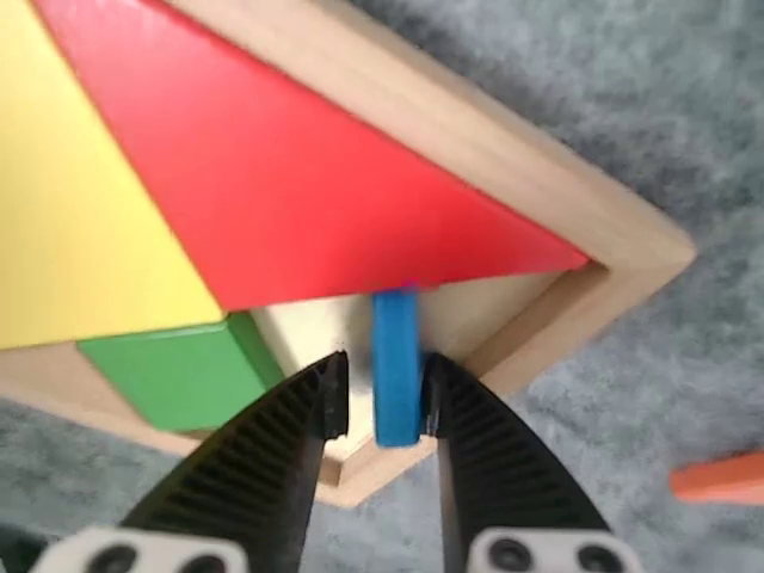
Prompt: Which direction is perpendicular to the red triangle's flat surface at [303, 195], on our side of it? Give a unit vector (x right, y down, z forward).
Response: (-0.06, 0.66, -0.75)

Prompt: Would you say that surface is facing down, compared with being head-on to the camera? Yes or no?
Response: yes

